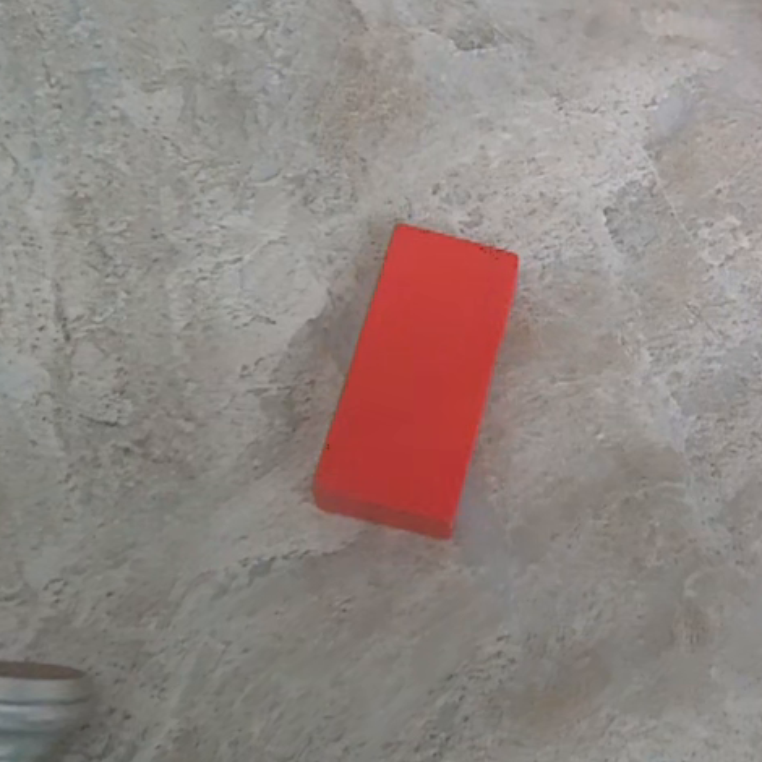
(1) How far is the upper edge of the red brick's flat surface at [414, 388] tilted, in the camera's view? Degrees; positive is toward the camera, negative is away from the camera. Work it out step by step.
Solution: Normal (right, down, forward): x=-0.08, y=-0.33, z=-0.94
Result: -19
